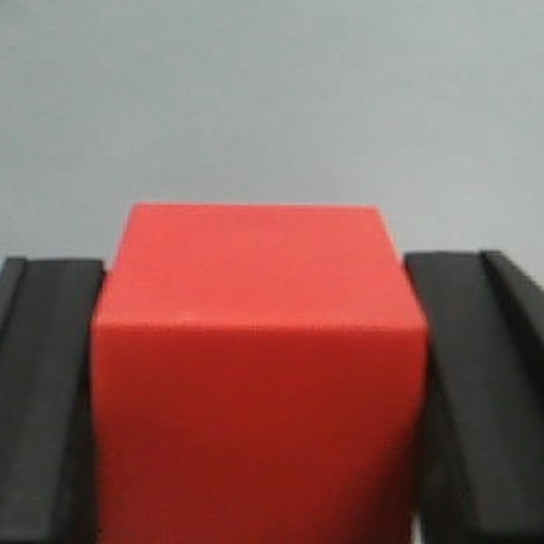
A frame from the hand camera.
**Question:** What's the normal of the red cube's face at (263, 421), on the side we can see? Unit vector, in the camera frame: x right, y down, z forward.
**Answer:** (-0.02, 0.59, -0.81)

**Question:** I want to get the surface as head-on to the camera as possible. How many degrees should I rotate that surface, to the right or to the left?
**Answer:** Turn it 3° to the right

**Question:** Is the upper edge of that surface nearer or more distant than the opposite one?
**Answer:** Nearer

